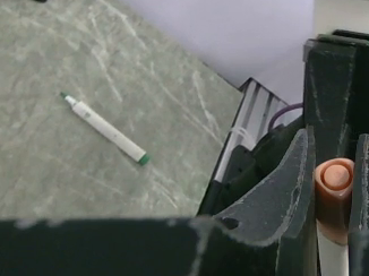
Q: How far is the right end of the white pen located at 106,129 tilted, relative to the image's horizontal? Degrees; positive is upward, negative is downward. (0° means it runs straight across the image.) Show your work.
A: Ends: right 147,162; left 61,93
Result: -38
